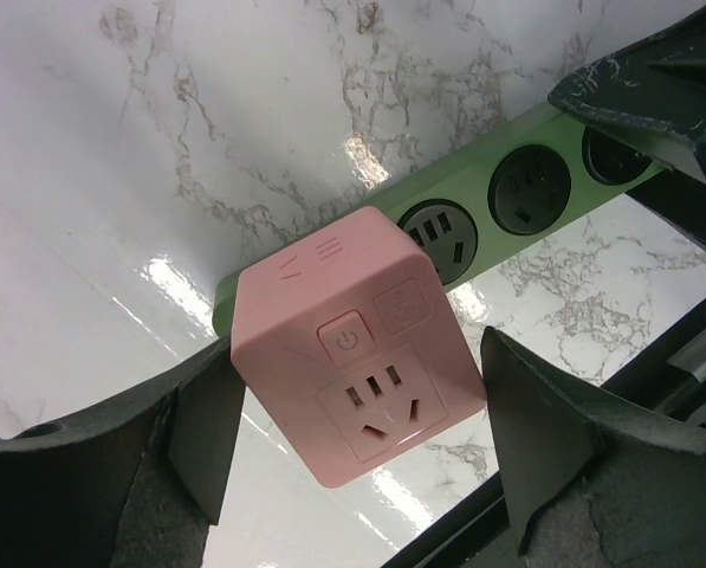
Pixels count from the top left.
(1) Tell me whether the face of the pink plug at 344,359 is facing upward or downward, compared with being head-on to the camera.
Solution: Down
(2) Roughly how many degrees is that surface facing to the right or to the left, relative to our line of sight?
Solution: 9 degrees right
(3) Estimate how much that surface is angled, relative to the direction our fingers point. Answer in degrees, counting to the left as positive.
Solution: -13
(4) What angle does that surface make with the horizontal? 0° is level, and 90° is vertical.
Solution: 3 degrees
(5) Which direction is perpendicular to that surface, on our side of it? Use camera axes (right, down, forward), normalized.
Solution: (0.15, 0.30, -0.94)
